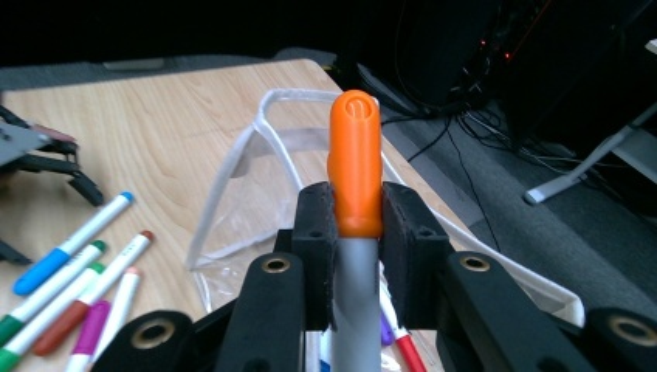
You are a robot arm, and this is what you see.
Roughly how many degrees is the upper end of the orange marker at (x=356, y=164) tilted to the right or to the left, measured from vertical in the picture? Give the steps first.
Ends: upper (x=354, y=90); lower (x=357, y=236)
Result: To the left by 1 degree
